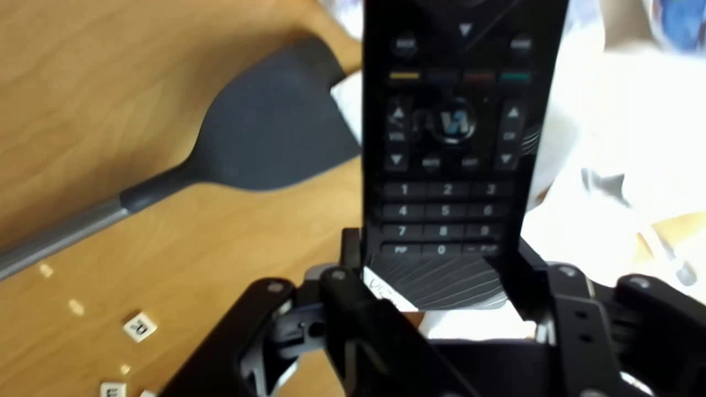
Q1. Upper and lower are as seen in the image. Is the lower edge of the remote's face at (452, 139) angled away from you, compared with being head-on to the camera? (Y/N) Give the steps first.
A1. Normal (right, down, forward): (0.02, 0.40, -0.92)
Result: Y

